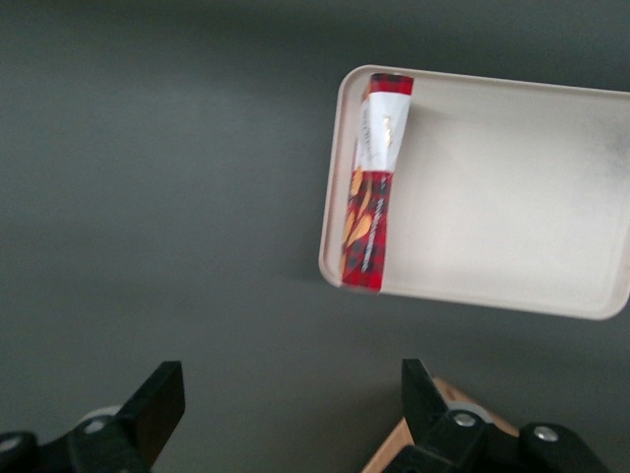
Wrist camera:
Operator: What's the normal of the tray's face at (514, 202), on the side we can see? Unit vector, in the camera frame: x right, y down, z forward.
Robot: [-0.07, 0.14, -0.99]
